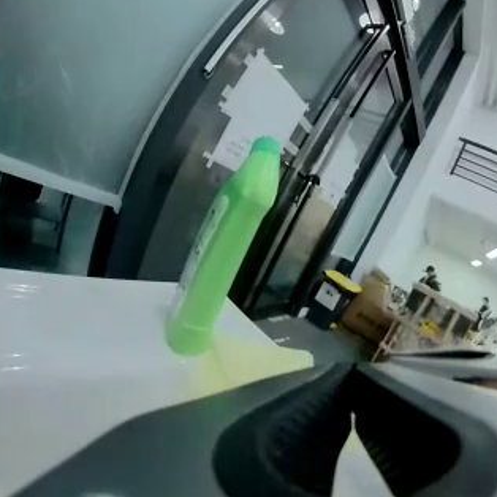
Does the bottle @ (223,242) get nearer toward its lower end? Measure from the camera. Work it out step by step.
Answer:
Ends: lower (179,354); upper (276,140)
Axis, upper to lower (right, down, forward): x=-0.42, y=0.89, z=0.17
Result: No
